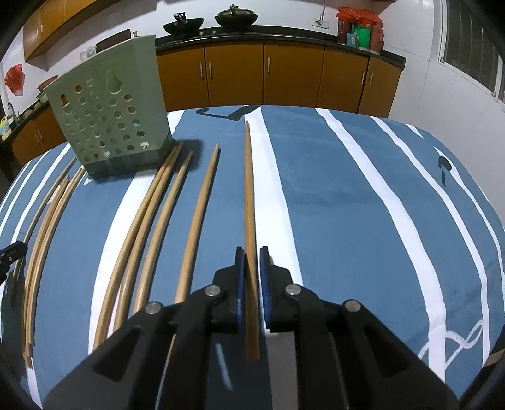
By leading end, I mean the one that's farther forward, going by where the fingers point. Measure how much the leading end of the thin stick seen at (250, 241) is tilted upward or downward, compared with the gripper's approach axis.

35° upward

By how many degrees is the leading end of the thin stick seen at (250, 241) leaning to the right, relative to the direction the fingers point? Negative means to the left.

-2

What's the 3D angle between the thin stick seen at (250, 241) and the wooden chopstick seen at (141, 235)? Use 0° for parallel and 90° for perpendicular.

4°

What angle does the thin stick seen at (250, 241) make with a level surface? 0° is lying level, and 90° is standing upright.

0°

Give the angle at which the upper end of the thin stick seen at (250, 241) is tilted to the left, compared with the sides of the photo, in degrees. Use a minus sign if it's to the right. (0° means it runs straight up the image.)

1

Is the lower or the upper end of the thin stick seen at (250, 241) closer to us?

the lower end

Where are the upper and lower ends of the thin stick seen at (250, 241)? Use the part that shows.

(247, 121) and (253, 360)

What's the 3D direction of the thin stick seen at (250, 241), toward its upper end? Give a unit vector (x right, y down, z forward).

(-0.03, -0.76, 0.65)

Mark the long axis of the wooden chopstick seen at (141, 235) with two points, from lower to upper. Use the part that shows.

(117, 332) and (182, 143)

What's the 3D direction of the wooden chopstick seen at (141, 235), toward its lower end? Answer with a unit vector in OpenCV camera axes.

(-0.04, 0.78, -0.62)

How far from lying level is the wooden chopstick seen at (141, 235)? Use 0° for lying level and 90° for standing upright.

2°

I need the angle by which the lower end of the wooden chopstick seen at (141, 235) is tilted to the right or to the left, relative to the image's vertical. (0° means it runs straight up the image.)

19° to the left

